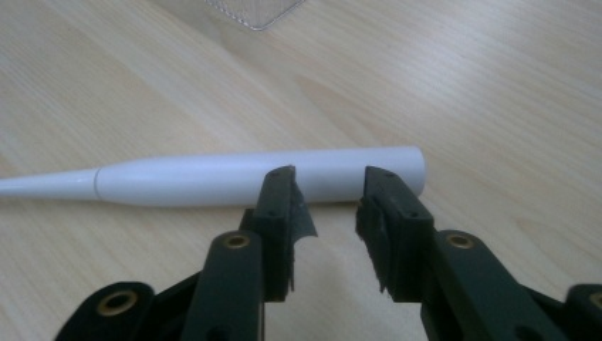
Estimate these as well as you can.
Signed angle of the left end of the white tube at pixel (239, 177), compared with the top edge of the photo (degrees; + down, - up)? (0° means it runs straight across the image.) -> 4
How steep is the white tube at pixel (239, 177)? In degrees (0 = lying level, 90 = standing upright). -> 2°.
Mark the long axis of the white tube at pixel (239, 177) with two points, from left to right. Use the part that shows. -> (0, 192) and (425, 165)
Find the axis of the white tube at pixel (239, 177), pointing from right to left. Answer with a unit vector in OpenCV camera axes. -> [-1.00, 0.06, -0.03]
